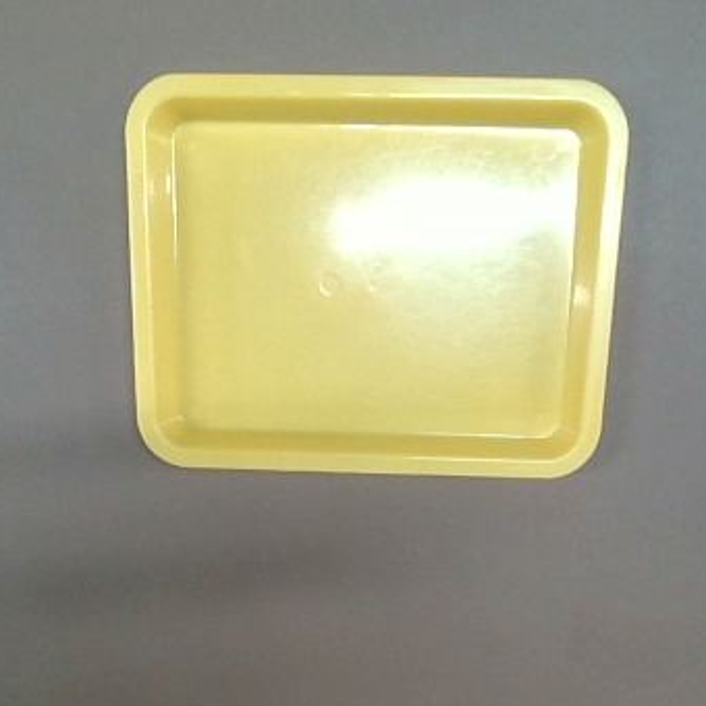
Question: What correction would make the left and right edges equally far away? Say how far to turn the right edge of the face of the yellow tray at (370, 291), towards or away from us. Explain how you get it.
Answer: Normal (right, down, forward): x=-0.06, y=0.07, z=-1.00
Result: turn it away from us by 2°

